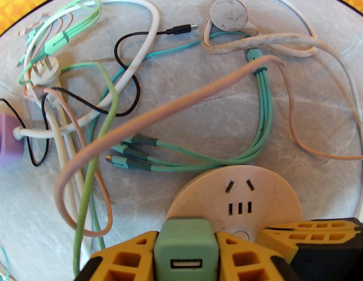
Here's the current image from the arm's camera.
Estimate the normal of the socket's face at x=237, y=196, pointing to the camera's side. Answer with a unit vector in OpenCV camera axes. x=-0.03, y=-0.15, z=-0.99
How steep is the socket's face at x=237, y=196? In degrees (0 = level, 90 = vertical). 1°.
